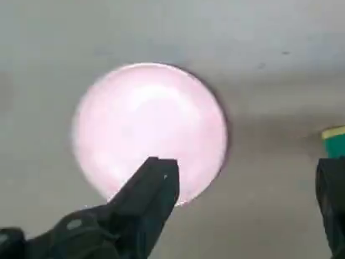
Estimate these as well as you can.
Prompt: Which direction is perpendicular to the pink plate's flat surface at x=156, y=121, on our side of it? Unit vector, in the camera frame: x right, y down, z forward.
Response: [-0.29, 0.24, -0.93]

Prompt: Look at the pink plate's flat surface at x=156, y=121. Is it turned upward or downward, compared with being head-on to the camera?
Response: Down.

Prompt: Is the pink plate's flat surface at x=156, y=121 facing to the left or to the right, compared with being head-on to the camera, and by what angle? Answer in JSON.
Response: {"direction": "left", "degrees": 20}

